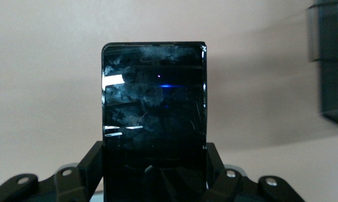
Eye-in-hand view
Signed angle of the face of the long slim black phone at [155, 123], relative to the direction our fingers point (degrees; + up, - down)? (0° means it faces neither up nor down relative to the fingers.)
6

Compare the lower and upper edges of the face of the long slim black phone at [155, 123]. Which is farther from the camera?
Lower.

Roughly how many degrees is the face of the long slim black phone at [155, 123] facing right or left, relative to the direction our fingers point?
Left by 1°.

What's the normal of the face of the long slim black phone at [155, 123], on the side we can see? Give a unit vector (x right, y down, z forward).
x=-0.02, y=0.13, z=-0.99

